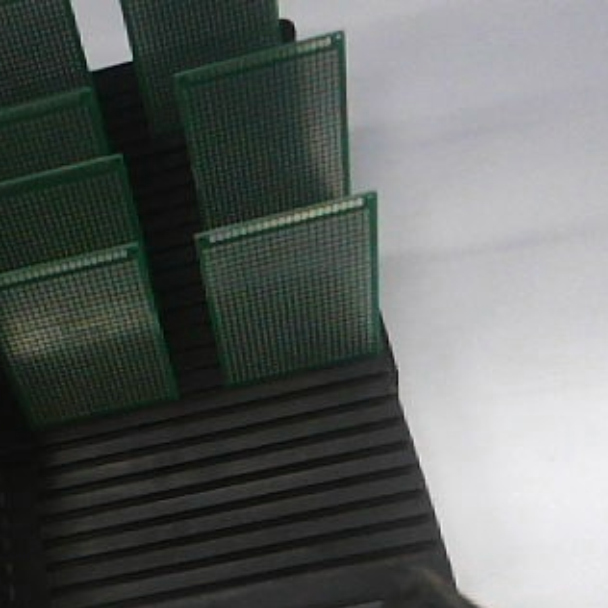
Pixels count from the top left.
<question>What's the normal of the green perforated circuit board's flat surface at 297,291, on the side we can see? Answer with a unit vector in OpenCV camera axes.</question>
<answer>[0.25, 0.67, -0.70]</answer>
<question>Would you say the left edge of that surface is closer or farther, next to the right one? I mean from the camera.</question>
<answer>Closer</answer>
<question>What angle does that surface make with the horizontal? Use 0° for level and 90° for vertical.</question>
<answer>71°</answer>
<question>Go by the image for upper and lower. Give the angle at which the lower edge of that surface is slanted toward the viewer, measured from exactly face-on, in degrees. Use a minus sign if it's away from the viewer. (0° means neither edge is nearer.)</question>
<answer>-43</answer>
